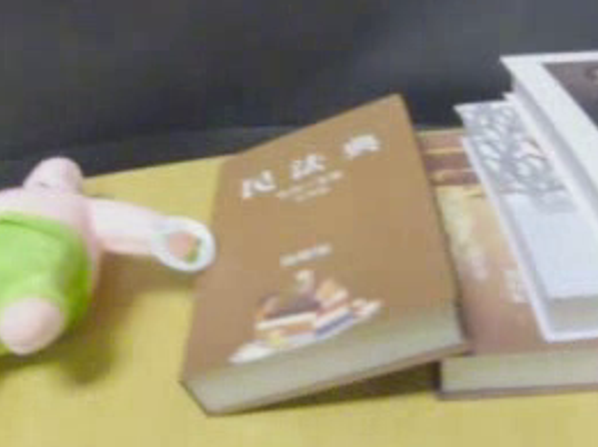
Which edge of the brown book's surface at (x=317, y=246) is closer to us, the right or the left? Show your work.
Normal (right, down, forward): (-0.44, -0.75, -0.50)
Result: right
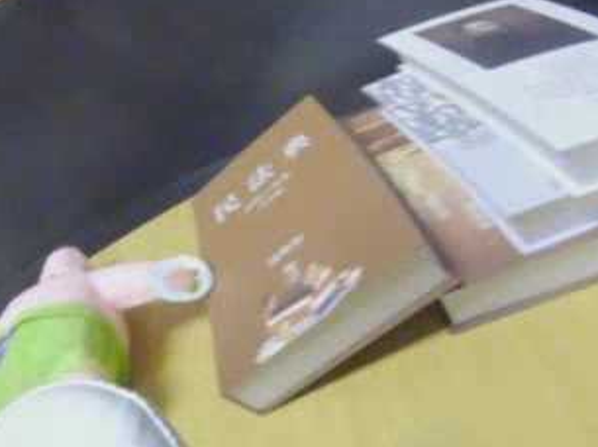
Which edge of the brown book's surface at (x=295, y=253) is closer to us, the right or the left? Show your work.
Normal (right, down, forward): (-0.70, -0.54, -0.47)
Result: right
